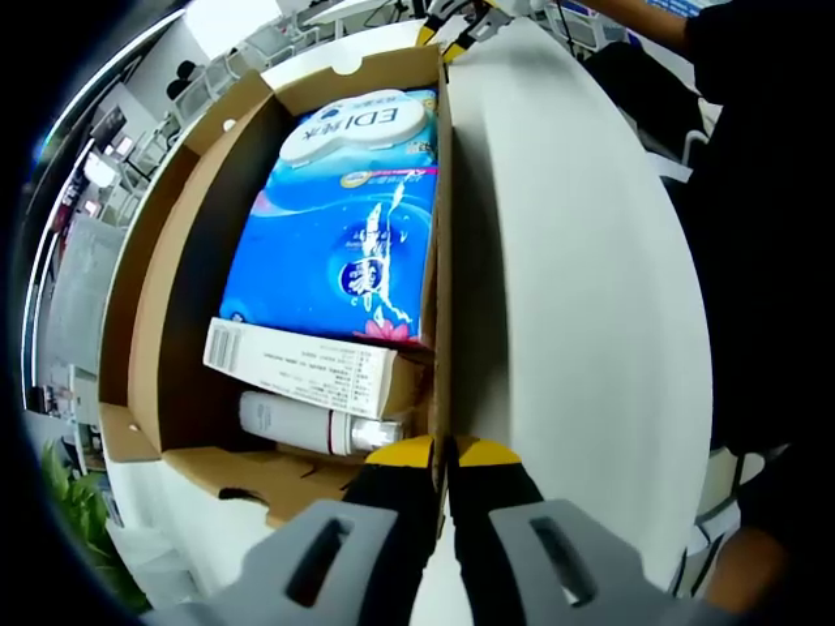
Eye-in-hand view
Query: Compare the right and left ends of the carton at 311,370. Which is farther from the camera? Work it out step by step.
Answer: Ends: right 420,392; left 206,339
Axis, left to right (right, down, forward): (0.97, 0.11, -0.22)
Result: the left end
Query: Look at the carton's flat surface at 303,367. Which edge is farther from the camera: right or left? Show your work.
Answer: Normal (right, down, forward): (-0.20, -0.26, -0.95)
Result: the left edge
